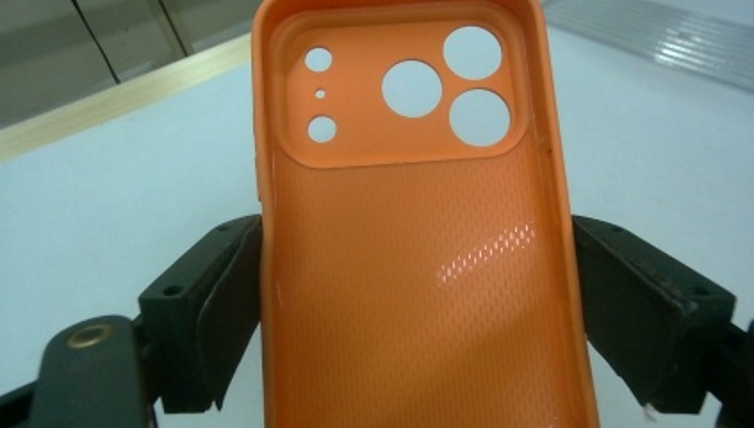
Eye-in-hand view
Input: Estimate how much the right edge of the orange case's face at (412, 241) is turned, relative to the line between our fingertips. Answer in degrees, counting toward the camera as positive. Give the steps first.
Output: Normal (right, down, forward): (-0.01, -0.13, -0.99)
Line between the fingertips: (1.00, 0.01, 0.00)
Result: 1
